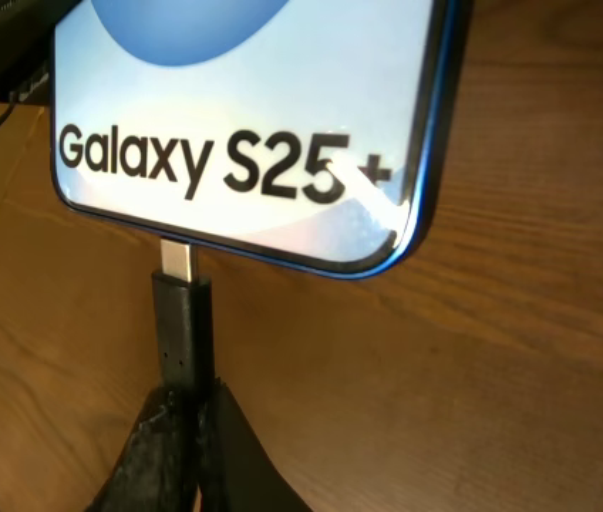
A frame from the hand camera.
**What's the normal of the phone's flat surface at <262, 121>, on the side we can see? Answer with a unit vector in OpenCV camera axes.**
[-0.37, 0.12, -0.92]

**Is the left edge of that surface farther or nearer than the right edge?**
Farther

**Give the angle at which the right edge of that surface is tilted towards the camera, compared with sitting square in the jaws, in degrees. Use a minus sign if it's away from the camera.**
36

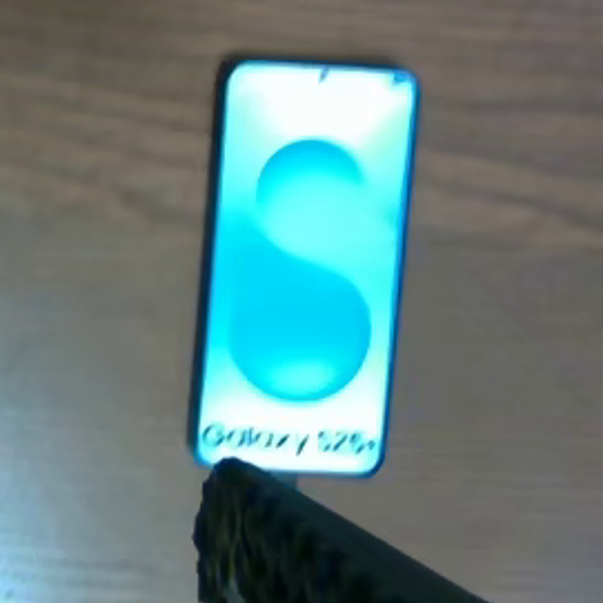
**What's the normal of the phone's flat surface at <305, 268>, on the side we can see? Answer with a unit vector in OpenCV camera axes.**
[0.47, 0.11, -0.87]

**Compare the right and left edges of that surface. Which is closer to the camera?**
The left edge

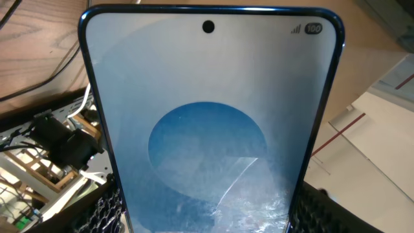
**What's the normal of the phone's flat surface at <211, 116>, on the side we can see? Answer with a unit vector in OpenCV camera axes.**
[-0.06, 0.40, -0.91]

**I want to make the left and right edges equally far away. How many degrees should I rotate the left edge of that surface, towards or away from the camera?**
Turn it 3 degrees towards the camera

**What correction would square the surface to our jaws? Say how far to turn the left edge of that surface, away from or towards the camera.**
Turn it 3 degrees towards the camera

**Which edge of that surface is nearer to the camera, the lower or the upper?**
The upper edge

